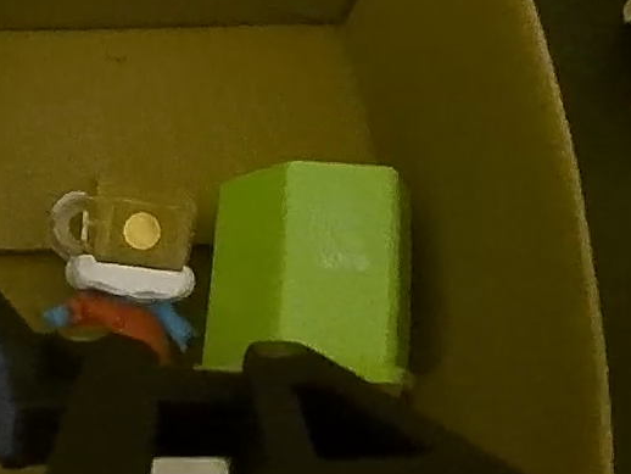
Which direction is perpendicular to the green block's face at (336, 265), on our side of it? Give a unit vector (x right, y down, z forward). [0.23, -0.23, -0.95]
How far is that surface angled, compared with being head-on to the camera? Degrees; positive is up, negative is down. 12
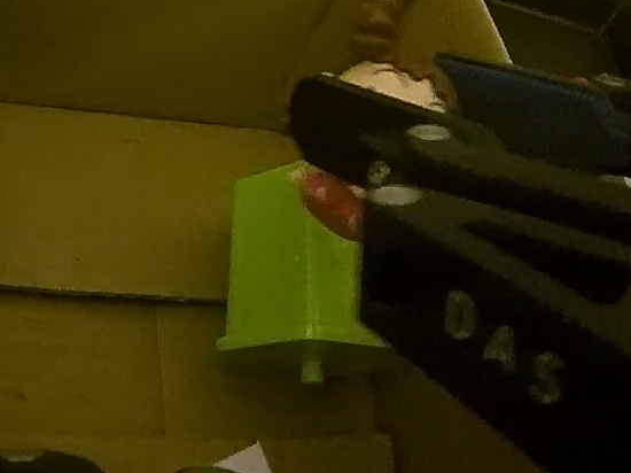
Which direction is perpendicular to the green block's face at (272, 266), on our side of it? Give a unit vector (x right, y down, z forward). [-0.57, -0.36, -0.73]
